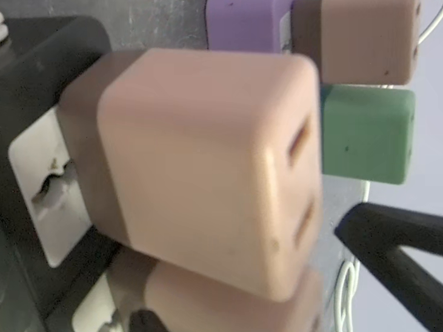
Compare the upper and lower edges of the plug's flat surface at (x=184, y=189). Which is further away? the lower edge
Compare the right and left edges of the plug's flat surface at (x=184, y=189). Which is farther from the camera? the left edge
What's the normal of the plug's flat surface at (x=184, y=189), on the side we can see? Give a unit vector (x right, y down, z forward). x=-0.39, y=0.58, z=-0.71
